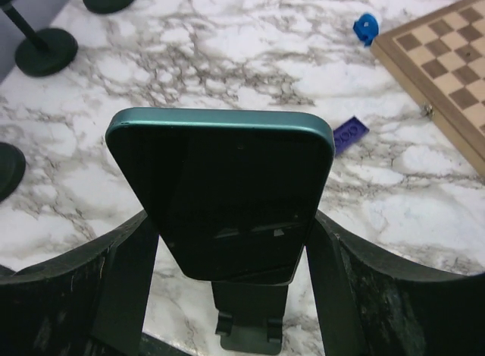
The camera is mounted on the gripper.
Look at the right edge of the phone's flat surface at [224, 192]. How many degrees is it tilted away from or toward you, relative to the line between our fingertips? 2° toward
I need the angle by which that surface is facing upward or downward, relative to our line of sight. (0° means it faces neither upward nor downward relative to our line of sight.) 55° down
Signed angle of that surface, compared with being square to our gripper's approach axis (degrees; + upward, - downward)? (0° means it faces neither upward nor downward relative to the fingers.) -1
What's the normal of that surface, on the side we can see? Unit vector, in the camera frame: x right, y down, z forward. [-0.04, 0.78, -0.62]
